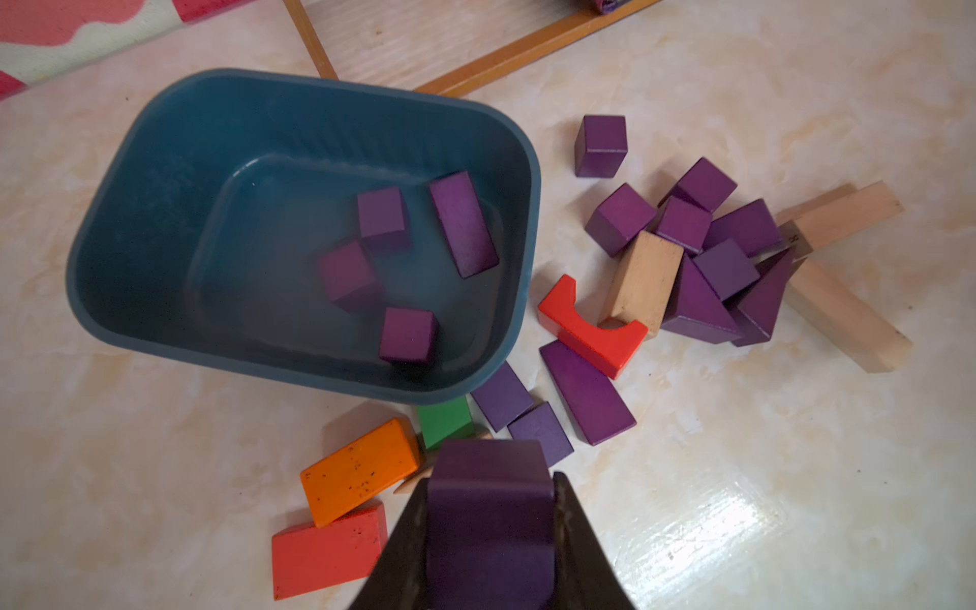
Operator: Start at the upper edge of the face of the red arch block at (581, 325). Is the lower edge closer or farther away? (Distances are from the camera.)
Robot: Closer
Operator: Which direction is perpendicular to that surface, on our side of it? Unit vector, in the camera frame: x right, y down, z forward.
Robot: [-0.22, -0.39, -0.89]
